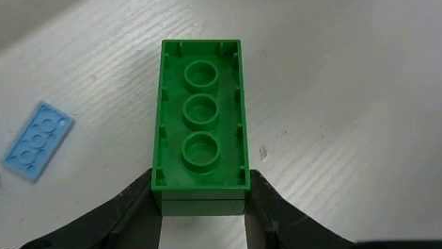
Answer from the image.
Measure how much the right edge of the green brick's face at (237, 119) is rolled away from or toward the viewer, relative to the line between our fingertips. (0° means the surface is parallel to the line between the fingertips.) 2° away
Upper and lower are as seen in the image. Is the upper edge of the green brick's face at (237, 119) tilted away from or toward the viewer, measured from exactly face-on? away
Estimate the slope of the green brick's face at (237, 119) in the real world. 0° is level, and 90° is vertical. 24°
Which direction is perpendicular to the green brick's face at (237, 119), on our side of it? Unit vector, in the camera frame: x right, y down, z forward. [0.01, -0.48, -0.88]
